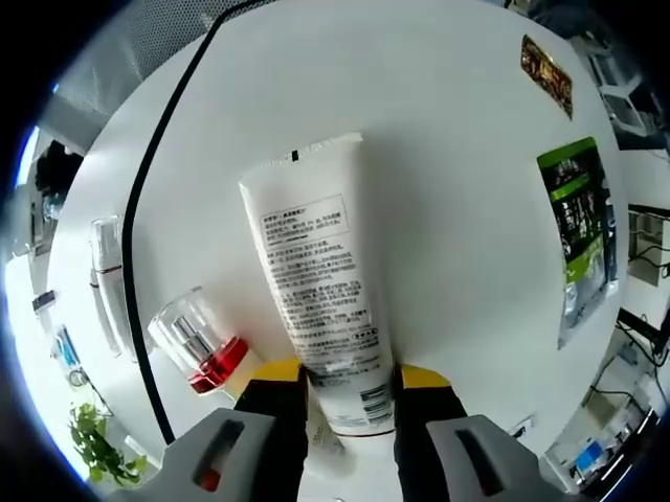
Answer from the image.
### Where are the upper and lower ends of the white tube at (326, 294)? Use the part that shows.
(292, 146) and (370, 439)

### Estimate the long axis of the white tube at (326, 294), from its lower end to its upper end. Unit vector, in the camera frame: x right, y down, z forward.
[-0.23, -0.97, -0.09]

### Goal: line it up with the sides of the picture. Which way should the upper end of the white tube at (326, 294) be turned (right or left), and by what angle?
turn it right by 15 degrees

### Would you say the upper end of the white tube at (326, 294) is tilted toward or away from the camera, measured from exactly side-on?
toward

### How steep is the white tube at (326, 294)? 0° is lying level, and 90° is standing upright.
4 degrees

